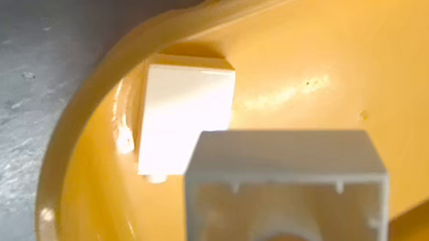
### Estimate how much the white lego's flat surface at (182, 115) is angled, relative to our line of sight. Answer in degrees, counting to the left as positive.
-9

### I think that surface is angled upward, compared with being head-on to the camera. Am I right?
nope

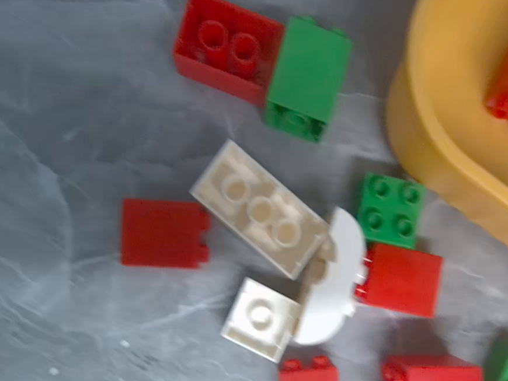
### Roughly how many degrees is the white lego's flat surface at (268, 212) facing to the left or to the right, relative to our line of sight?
1° left

